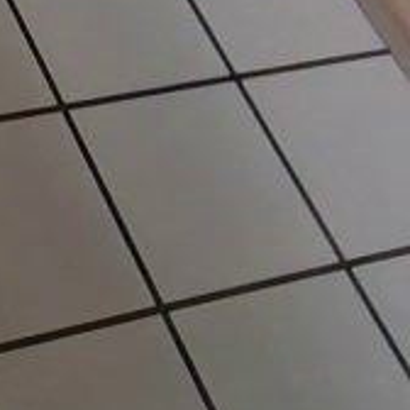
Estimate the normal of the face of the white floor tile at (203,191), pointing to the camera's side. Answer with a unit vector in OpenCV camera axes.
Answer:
[0.58, -0.42, -0.70]
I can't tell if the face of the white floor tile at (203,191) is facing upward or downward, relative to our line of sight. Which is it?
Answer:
Upward
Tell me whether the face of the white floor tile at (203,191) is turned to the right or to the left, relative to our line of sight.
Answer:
To the right
